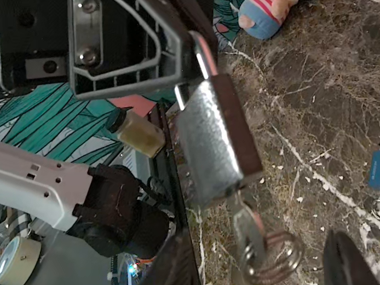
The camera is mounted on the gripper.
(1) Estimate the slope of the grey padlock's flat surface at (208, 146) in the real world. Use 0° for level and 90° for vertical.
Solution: 35°
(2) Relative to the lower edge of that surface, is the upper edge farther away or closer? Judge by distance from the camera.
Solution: closer
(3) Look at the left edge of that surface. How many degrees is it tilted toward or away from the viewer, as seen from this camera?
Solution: 55° away
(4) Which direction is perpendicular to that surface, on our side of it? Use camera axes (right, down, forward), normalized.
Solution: x=-0.83, y=0.16, z=-0.53
